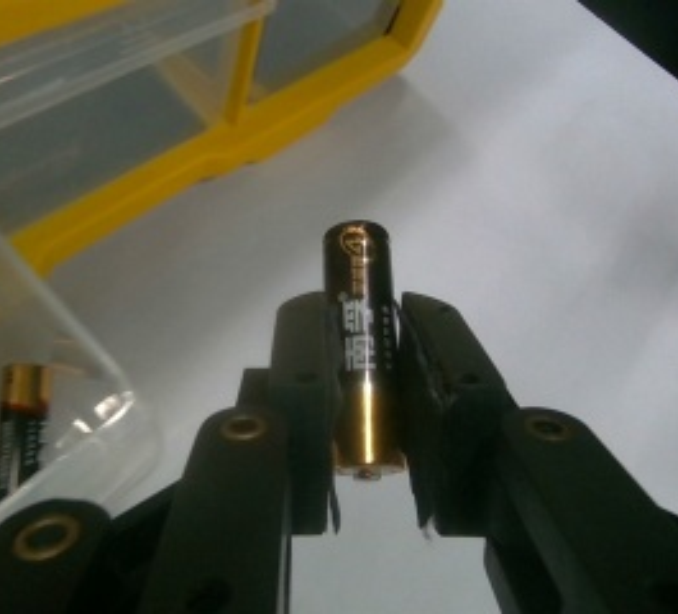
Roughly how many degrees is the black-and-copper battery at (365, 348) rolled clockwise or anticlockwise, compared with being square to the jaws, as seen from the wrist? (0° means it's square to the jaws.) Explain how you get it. Ends: upper (358, 221); lower (373, 479)
Axis, lower to upper (right, down, forward): x=-0.04, y=-0.96, z=0.28
Fingers: x=-0.05, y=-0.30, z=0.95
Result: 2 deg anticlockwise
